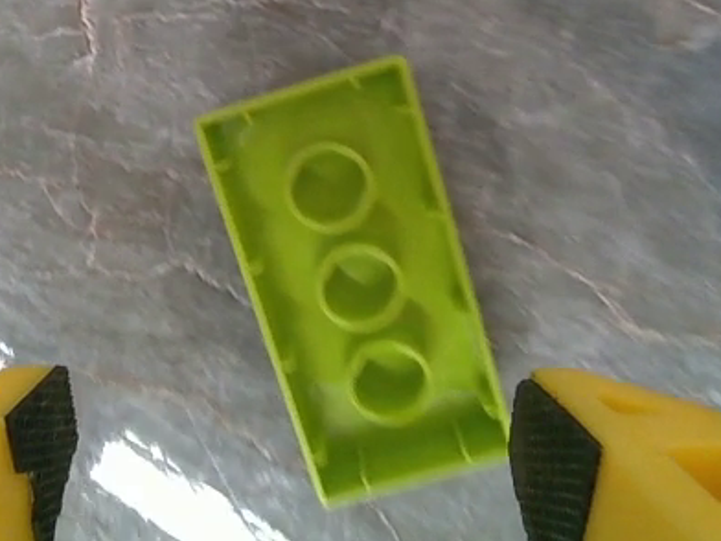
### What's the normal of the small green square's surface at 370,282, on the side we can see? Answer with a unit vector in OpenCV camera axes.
x=0.06, y=0.32, z=-0.95

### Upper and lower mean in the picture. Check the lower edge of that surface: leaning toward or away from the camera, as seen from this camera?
away

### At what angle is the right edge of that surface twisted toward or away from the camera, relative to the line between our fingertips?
1° toward

